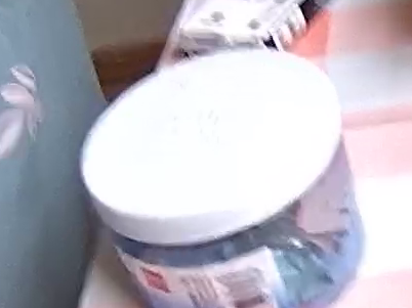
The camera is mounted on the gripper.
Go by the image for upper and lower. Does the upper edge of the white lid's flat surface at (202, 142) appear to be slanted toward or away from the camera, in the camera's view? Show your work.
Normal (right, down, forward): x=-0.25, y=-0.76, z=-0.60
Result: away from the camera

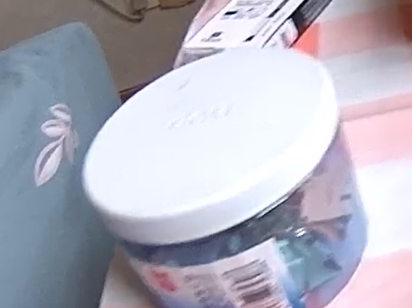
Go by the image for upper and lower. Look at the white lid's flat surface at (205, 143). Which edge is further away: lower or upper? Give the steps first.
Normal (right, down, forward): x=-0.33, y=-0.75, z=-0.58
Result: the upper edge

